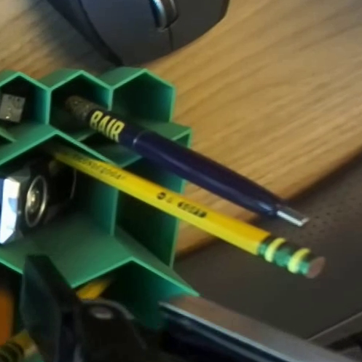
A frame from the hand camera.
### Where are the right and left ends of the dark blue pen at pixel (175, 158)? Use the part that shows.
(304, 223) and (65, 101)

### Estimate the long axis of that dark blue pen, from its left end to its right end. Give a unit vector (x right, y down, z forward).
x=0.69, y=0.44, z=-0.57

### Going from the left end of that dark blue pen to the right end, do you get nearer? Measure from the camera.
Yes.

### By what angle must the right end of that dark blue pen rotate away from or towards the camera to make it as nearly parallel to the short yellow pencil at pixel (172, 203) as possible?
Turn it 2 degrees towards the camera.

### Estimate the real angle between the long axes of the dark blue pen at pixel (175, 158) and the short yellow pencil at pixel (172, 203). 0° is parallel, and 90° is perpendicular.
6 degrees.

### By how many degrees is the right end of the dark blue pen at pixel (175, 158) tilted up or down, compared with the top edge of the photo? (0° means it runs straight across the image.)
27 degrees down.

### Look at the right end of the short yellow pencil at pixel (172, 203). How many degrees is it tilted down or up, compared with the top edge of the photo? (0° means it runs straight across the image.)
25 degrees down.

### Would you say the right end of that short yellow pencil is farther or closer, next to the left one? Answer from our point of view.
Closer.

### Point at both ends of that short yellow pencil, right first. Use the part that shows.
(320, 271) and (50, 147)

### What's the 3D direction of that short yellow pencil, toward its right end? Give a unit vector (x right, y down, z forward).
x=0.72, y=0.35, z=-0.61

